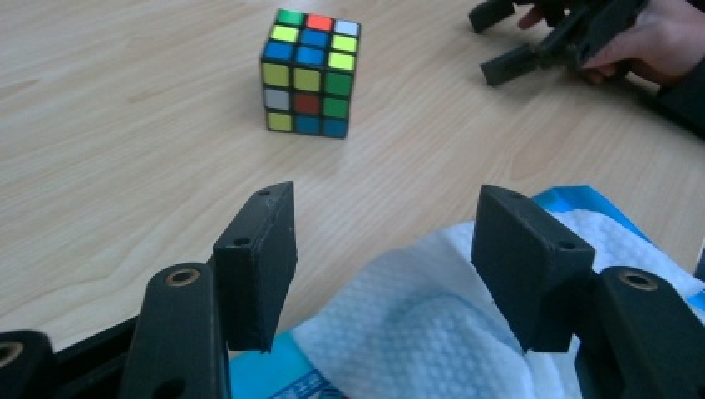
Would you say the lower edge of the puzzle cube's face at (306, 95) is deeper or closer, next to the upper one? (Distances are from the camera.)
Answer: Deeper
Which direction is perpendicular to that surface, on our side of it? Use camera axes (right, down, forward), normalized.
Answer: [-0.05, 0.81, -0.58]
